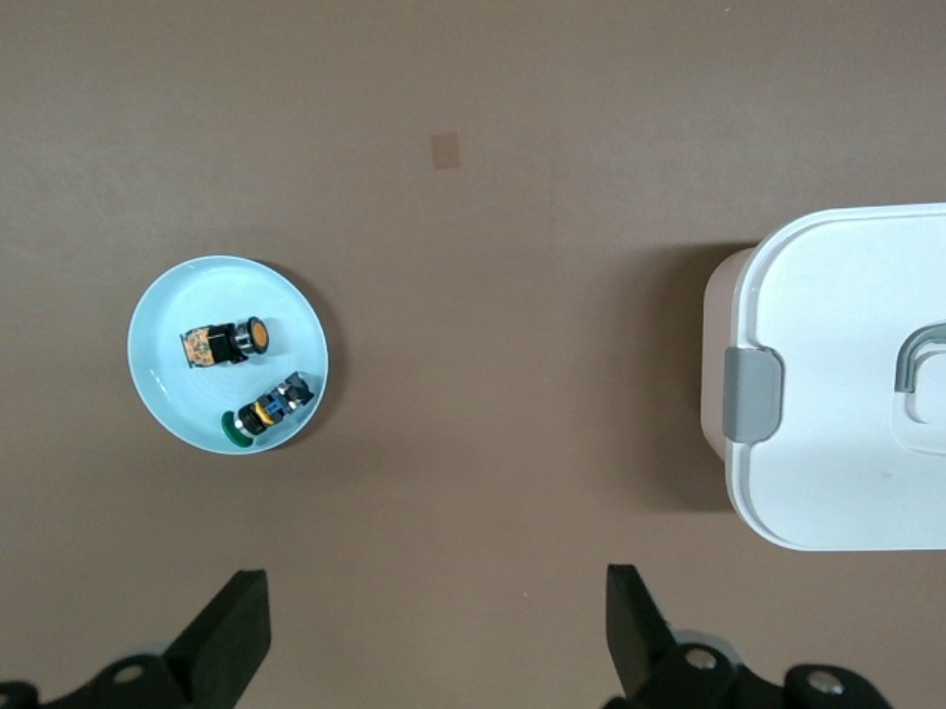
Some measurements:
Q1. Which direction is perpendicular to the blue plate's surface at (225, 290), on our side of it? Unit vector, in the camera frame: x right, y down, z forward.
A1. [-0.03, 0.18, -0.98]

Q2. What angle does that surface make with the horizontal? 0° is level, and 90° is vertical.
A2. 1°.

